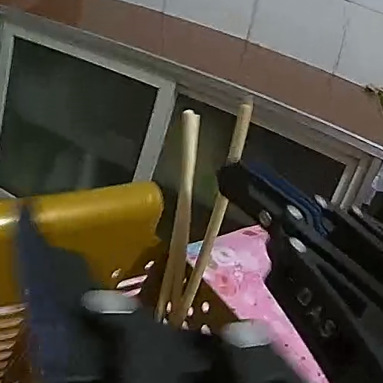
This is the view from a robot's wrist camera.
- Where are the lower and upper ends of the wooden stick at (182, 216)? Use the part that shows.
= (164, 320) and (192, 109)
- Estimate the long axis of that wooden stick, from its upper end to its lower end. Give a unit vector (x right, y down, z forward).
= x=-0.10, y=0.98, z=0.18
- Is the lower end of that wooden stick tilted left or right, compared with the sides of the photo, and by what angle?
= 8° left
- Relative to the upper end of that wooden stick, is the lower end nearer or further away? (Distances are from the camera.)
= further away
